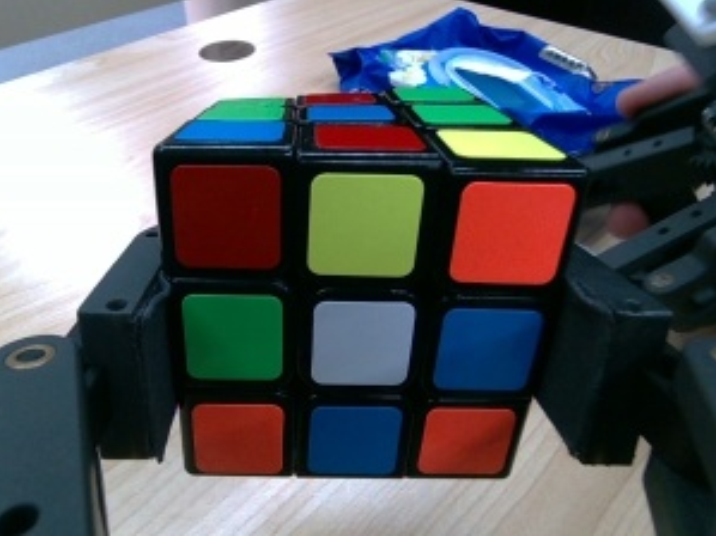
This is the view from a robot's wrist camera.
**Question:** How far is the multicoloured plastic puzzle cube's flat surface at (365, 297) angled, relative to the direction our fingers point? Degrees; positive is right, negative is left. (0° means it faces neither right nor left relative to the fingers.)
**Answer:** -2

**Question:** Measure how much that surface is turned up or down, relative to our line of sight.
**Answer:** down by 27°

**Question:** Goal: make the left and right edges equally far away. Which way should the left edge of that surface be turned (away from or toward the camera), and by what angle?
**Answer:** turn it away from the camera by 6°

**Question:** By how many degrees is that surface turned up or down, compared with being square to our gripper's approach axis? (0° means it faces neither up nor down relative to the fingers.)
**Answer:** down by 4°

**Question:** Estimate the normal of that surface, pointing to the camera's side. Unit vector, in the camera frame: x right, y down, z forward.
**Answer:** (0.08, 0.40, -0.91)

